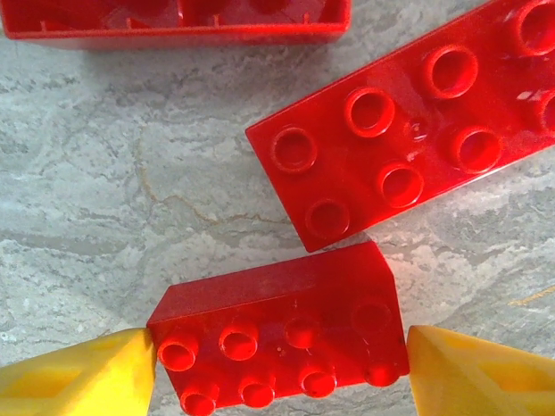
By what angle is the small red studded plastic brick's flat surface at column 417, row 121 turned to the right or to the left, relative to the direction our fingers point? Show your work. Normal (right, down, forward): (-0.03, 0.31, -0.95)
Fingers: (0.00, -0.41, 0.91)
Result: 2° to the left
